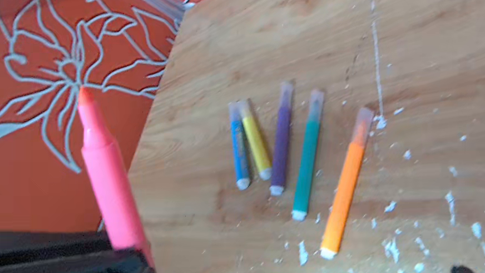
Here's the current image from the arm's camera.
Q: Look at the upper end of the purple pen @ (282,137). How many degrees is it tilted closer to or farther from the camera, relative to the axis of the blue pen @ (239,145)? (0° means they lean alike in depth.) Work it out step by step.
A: Ends: upper (287,81); lower (277,196)
Axis, lower to upper (right, down, forward): x=0.14, y=-0.89, z=0.44
Other ends: upper (233,102); lower (244,189)
Other axis, lower to upper: x=-0.12, y=-0.74, z=0.66
Result: 13° closer
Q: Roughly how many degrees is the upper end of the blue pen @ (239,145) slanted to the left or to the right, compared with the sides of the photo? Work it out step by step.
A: Ends: upper (233,102); lower (244,189)
Result: 7° left
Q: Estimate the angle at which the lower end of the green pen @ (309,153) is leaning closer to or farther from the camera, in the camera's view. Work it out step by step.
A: Ends: lower (298,220); upper (318,89)
Axis, upper to lower (right, down, forward): x=-0.22, y=0.92, z=-0.32
Result: 19° closer
